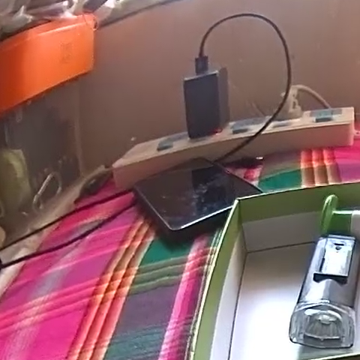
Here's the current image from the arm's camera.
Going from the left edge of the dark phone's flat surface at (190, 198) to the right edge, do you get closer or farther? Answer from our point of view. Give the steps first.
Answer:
Normal (right, down, forward): x=-0.22, y=-0.93, z=-0.30
Result: Closer
